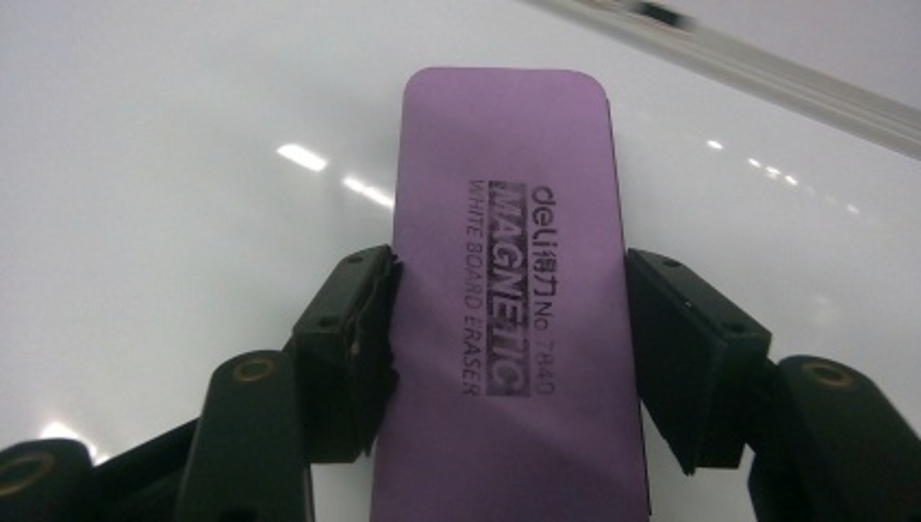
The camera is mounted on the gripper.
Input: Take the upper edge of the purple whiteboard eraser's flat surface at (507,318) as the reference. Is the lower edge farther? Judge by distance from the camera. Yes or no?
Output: no
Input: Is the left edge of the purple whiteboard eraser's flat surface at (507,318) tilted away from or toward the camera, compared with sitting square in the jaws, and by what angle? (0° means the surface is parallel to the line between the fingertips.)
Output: 2 degrees away
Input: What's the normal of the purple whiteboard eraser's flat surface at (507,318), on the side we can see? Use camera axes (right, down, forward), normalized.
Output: x=-0.02, y=-0.31, z=-0.95
